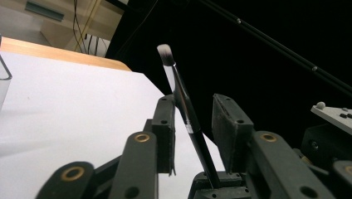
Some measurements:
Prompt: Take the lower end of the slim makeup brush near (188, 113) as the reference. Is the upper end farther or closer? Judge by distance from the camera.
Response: Closer.

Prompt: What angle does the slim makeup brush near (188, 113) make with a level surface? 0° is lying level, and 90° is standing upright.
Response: 37 degrees.

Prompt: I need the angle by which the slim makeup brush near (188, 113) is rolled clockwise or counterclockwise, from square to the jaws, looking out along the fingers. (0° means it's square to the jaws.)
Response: 20 degrees CCW.

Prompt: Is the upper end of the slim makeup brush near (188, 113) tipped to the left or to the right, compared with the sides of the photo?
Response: Left.

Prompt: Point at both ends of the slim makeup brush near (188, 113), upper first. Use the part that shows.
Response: (162, 44) and (216, 188)

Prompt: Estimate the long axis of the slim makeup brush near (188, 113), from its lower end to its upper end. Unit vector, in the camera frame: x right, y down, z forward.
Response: [-0.33, -0.83, -0.45]

